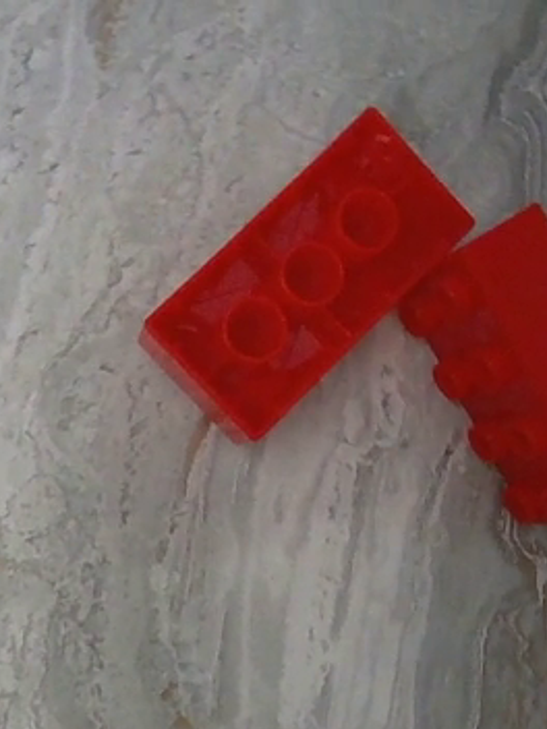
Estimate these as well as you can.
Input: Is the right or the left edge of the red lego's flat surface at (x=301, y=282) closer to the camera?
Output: Left.
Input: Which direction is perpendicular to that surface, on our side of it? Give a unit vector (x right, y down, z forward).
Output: x=0.24, y=-0.13, z=-0.96
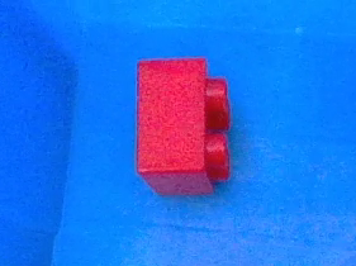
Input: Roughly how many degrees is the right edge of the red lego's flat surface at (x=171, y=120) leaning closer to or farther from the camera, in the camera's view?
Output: 10° closer.
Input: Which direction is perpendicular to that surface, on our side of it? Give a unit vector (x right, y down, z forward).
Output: x=-0.15, y=-0.29, z=-0.95
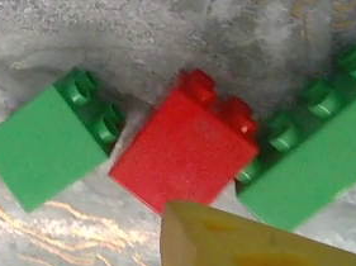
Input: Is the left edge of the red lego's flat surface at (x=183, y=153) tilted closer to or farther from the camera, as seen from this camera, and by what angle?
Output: 4° farther.
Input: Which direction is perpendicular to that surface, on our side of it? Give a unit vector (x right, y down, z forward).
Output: x=-0.08, y=0.32, z=-0.95
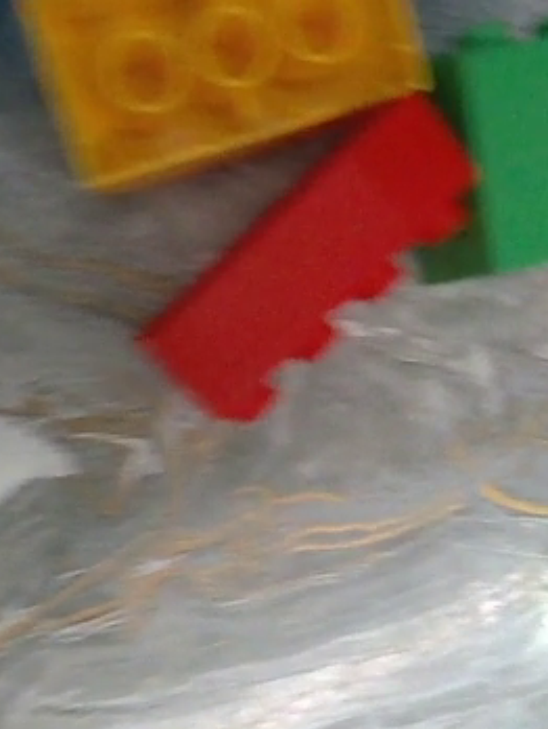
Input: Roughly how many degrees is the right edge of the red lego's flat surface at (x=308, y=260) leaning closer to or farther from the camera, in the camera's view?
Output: 17° farther.
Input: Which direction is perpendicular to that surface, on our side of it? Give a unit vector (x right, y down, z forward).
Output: x=0.26, y=0.02, z=-0.97
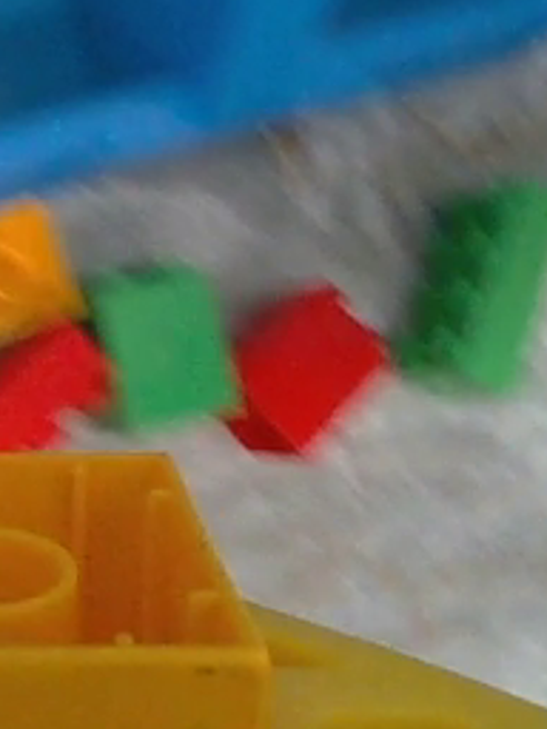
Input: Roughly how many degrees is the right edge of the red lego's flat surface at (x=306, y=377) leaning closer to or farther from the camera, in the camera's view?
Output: 29° farther.
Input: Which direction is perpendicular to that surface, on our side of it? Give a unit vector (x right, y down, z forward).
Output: x=0.46, y=-0.07, z=-0.88
